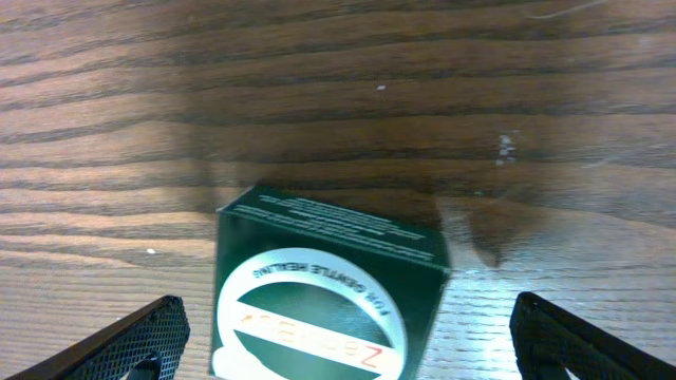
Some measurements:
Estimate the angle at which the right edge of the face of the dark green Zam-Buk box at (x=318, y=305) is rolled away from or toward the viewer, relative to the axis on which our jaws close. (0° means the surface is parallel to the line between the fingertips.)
Toward the viewer by 10°

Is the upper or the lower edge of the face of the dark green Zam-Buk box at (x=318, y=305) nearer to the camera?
The upper edge

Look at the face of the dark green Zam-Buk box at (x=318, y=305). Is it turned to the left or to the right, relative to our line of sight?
To the left

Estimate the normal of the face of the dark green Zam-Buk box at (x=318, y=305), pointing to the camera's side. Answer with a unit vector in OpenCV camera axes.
[-0.19, 0.25, -0.95]

